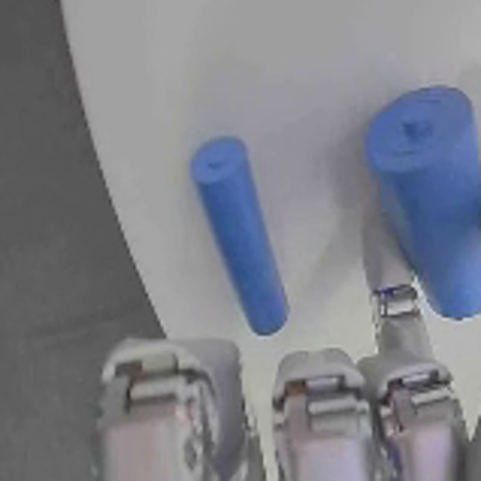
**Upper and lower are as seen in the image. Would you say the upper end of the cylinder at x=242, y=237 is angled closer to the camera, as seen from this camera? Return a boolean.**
True

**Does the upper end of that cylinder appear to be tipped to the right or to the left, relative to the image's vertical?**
Left

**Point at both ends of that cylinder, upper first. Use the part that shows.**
x=211, y=140 and x=277, y=330

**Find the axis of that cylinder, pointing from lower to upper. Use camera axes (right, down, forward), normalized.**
x=-0.32, y=-0.70, z=-0.64

